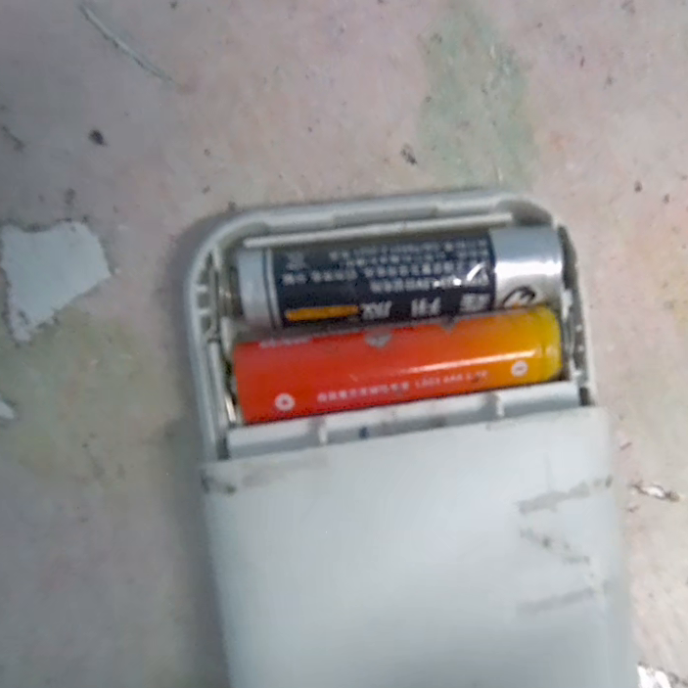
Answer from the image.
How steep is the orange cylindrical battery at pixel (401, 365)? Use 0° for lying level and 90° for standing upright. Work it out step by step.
Ends: right (561, 342); left (235, 389)
Axis, left to right (right, down, forward): x=0.99, y=-0.14, z=-0.06
Up: x=-0.04, y=-0.11, z=-0.99
Result: 2 degrees
